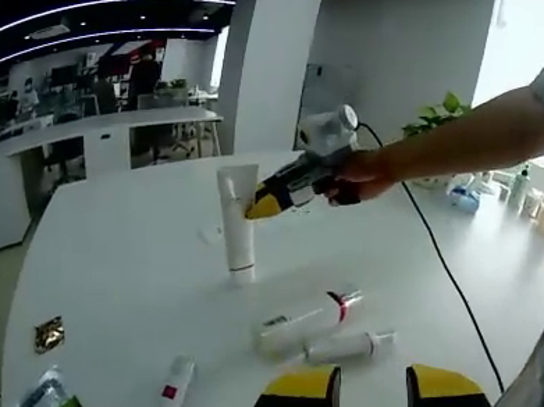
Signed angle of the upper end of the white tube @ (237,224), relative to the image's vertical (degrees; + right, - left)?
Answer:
-4
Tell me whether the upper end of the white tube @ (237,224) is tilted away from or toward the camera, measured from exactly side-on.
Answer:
toward
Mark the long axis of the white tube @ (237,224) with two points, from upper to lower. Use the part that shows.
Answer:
(234,165) and (242,283)
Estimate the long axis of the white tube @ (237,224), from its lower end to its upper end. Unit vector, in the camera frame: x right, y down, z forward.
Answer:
(0.00, -0.93, -0.38)
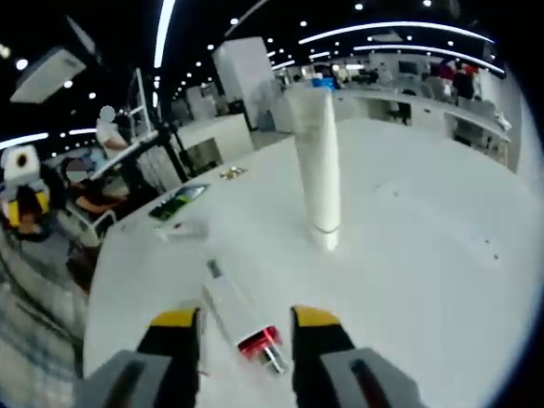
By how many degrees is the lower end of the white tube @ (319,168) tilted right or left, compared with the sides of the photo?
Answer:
7 degrees right
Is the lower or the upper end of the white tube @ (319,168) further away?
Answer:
lower
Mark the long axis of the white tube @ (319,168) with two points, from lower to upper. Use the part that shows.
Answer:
(324,250) and (305,87)
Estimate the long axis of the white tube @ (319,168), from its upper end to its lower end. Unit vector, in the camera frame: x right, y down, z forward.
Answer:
(0.20, 0.83, 0.51)
